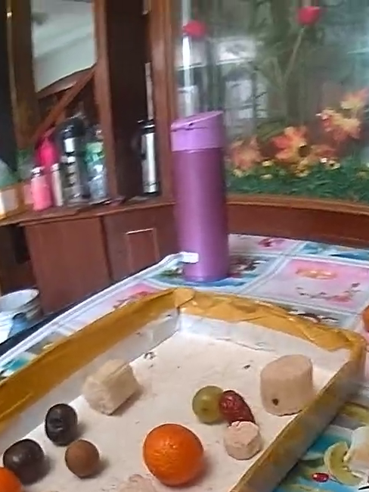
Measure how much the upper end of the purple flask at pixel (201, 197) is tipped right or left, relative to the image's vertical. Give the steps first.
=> Ends: upper (194, 113); lower (208, 282)
Result: Left by 5°.
